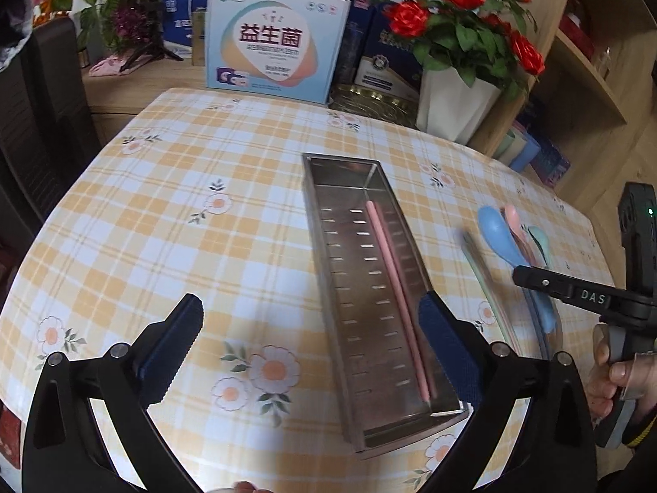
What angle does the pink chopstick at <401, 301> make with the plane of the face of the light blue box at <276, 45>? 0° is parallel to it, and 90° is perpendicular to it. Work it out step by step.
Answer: Ends: upper <368, 200>; lower <426, 401>
Axis, lower to upper (right, down, forward): [-0.18, -0.84, 0.51]
Other normal: [-0.05, 0.82, -0.57]
Result: 77°
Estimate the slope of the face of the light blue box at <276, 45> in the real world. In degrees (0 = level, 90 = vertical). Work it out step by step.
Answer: Normal (right, down, forward): [-0.05, 0.82, -0.57]
Up: [0.24, -0.56, -0.80]
Result: 89°
